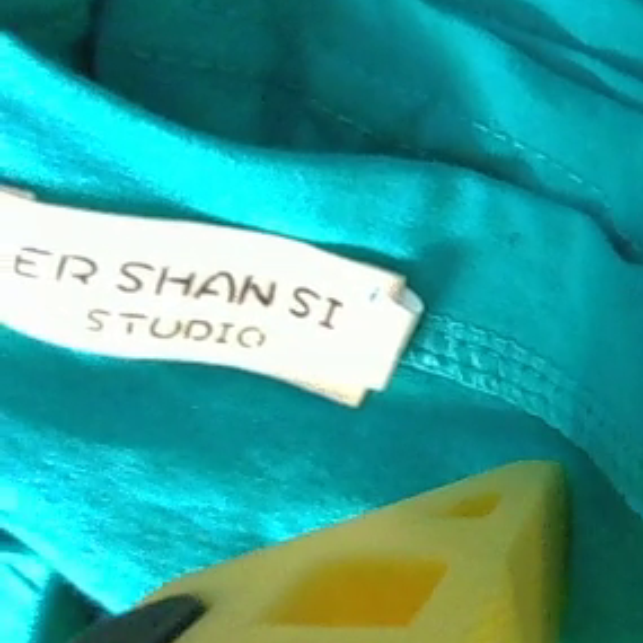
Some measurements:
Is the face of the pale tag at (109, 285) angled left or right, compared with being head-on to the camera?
Left.

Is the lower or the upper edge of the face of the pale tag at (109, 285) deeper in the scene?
Lower.

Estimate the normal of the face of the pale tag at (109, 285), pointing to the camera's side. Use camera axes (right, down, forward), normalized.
(-0.29, 0.32, -0.90)

